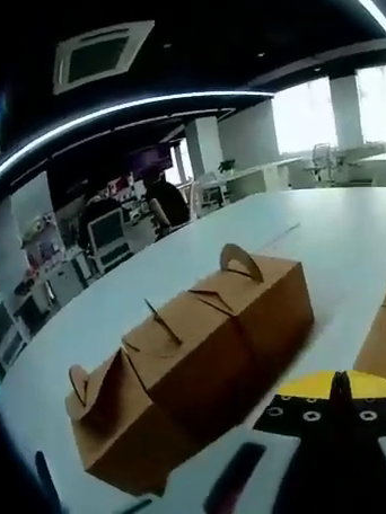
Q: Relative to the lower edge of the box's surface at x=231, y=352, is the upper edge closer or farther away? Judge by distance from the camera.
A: Closer
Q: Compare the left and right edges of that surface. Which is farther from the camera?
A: The right edge
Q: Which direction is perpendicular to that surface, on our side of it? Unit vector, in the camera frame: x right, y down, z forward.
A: (0.43, 0.11, -0.90)
